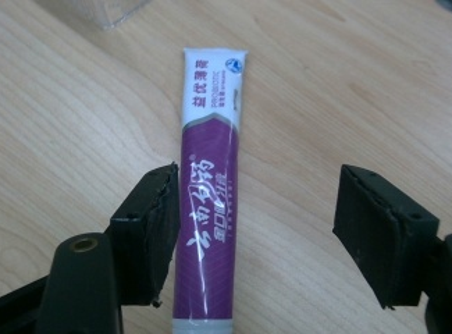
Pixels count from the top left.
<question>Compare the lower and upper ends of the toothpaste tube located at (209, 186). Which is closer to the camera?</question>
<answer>Lower.</answer>
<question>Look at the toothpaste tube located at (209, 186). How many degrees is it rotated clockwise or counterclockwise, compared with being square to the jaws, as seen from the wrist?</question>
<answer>0°.</answer>
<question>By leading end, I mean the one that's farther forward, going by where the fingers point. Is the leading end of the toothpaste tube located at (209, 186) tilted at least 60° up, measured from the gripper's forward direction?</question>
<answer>No.</answer>
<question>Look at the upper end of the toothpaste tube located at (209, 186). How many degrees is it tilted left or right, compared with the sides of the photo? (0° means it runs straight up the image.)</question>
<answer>2° right.</answer>
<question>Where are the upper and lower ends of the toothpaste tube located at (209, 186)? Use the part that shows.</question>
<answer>(214, 47) and (203, 333)</answer>
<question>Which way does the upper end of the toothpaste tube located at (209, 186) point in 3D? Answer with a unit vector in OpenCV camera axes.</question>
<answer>[0.01, -0.91, 0.41]</answer>
